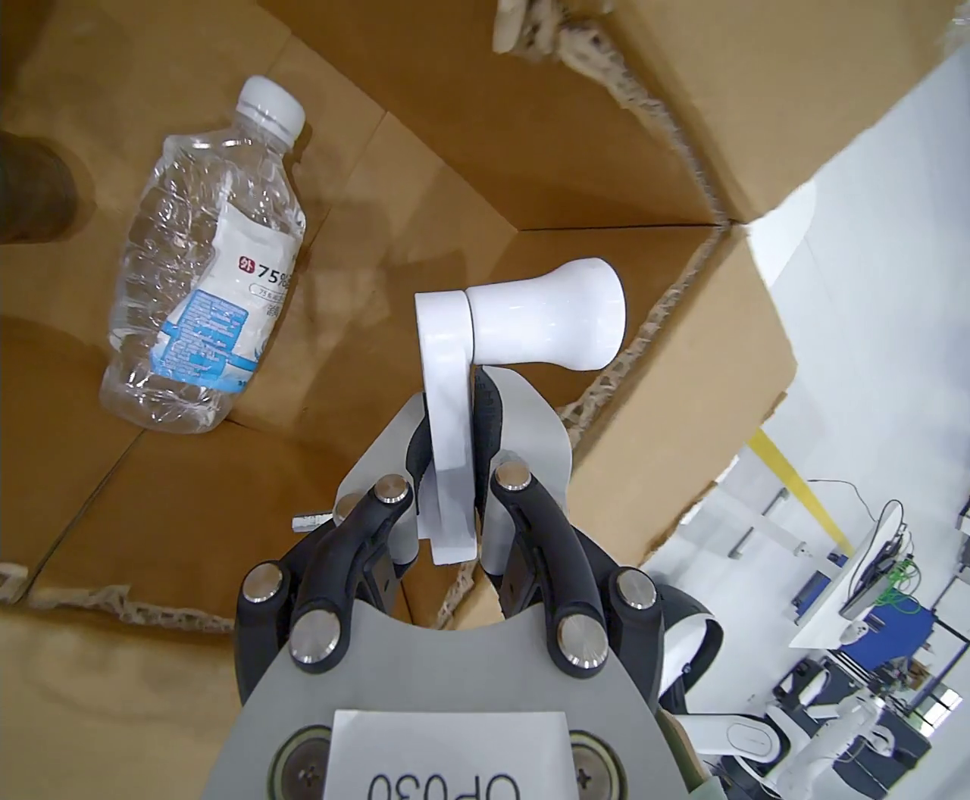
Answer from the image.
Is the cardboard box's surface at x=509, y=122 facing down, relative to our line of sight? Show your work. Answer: Normal (right, down, forward): (-0.55, 0.83, 0.09)
Result: yep
